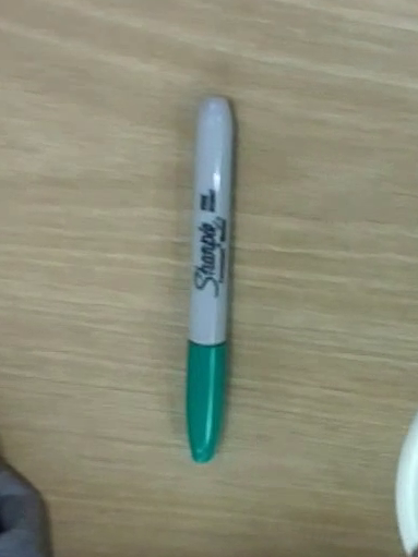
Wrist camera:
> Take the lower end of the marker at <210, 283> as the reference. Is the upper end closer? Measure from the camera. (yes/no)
Yes.
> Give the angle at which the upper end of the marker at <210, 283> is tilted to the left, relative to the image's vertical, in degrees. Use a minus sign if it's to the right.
-2
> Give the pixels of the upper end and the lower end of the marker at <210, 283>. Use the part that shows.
<218, 97> and <202, 462>
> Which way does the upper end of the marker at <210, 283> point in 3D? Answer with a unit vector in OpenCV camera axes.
x=0.06, y=-0.96, z=-0.29
